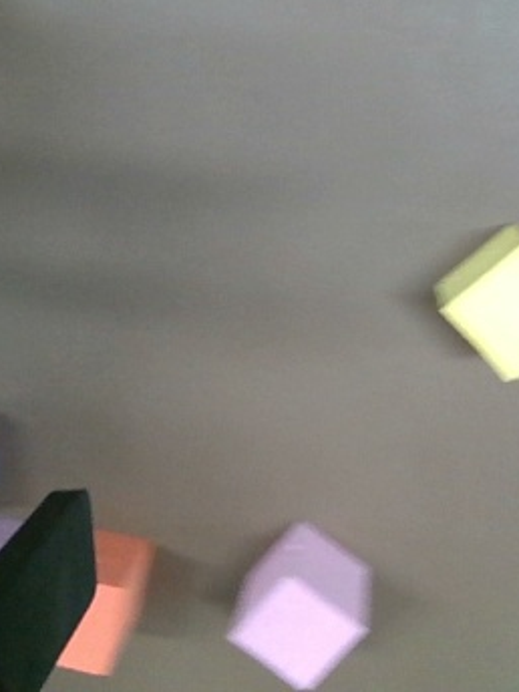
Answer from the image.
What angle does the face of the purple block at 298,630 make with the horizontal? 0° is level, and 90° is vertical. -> 3°
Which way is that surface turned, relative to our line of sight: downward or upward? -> downward
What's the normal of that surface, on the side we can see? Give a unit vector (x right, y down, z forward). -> (-0.16, 0.29, -0.95)
